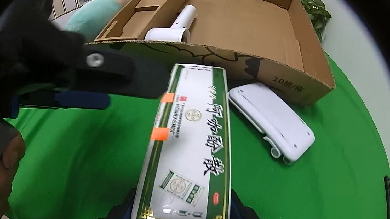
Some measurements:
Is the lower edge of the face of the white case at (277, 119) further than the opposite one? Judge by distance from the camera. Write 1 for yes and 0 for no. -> 0
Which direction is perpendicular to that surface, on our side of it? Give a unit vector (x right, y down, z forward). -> x=0.04, y=-0.67, z=-0.74
